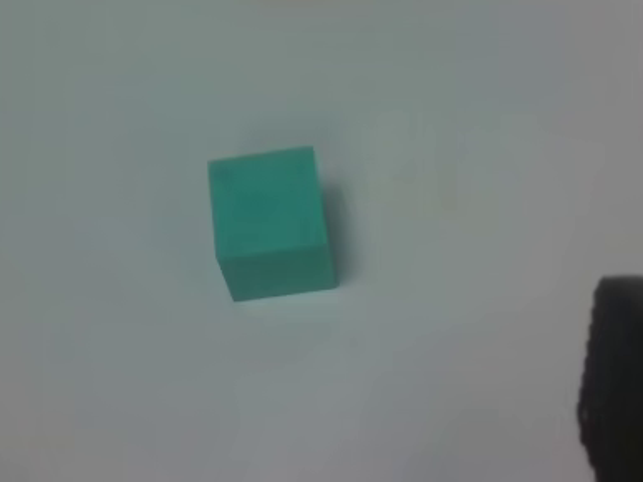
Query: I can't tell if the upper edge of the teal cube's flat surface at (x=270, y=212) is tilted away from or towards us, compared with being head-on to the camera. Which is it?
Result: Away from us
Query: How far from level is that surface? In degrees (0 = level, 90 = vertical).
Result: 2 deg
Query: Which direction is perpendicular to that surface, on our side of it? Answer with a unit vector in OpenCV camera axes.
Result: [-0.08, -0.48, -0.87]
